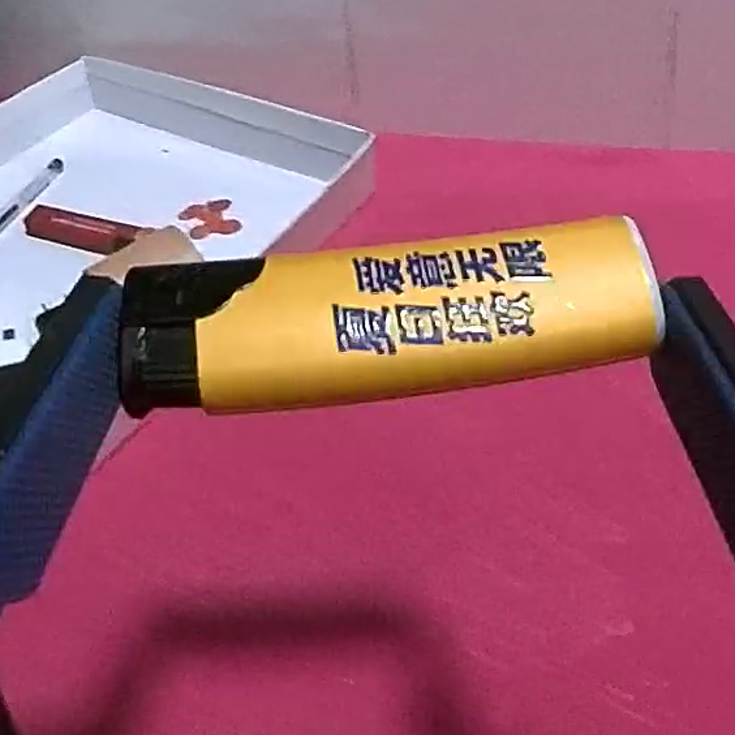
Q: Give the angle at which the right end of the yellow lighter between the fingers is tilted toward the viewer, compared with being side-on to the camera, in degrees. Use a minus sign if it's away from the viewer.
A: -4
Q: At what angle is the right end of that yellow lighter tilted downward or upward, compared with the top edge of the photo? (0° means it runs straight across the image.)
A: Up by 7°
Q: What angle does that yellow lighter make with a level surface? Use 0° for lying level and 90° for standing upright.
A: 3°
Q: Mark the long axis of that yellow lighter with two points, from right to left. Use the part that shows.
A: x=658, y=280 and x=116, y=347
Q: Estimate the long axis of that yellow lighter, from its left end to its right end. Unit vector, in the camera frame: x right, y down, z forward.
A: (0.99, -0.12, 0.03)
